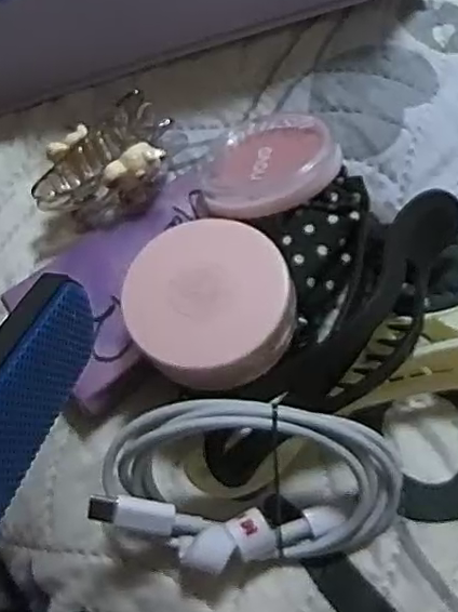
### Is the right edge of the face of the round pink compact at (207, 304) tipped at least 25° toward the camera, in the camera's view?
No

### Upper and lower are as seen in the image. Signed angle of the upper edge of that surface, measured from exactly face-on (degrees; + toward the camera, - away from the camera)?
-28

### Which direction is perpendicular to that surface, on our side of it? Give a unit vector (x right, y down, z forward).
[-0.23, -0.45, -0.86]

